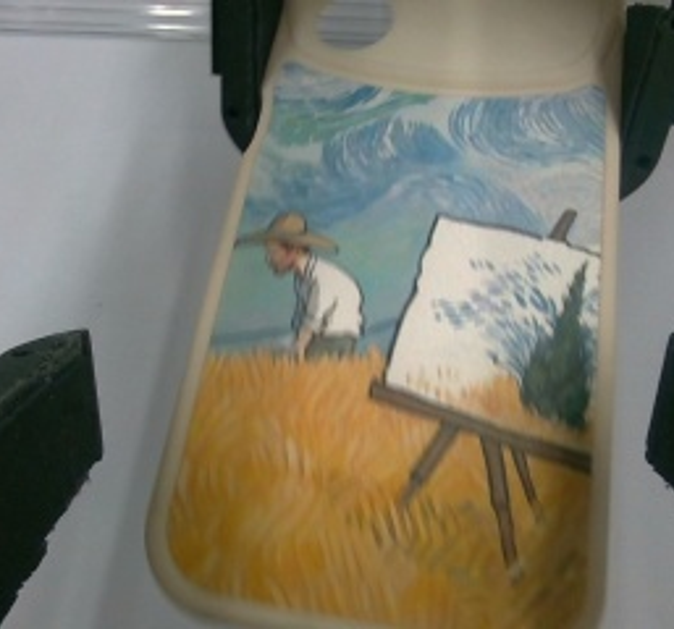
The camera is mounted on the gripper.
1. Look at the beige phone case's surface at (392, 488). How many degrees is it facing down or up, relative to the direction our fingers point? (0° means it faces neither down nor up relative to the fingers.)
up by 31°
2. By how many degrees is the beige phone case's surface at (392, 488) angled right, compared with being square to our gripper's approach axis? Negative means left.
-1
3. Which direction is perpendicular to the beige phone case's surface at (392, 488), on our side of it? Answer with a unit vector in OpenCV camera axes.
(0.00, -0.23, -0.97)
